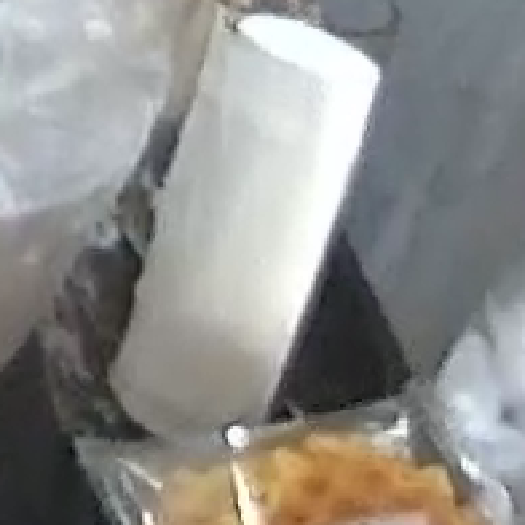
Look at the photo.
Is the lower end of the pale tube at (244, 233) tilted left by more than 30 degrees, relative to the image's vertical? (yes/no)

No

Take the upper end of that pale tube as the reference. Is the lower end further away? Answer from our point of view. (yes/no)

Yes

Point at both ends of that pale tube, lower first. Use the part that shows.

(175, 441) and (302, 22)

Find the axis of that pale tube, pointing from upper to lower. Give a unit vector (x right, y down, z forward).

x=-0.29, y=0.86, z=0.43

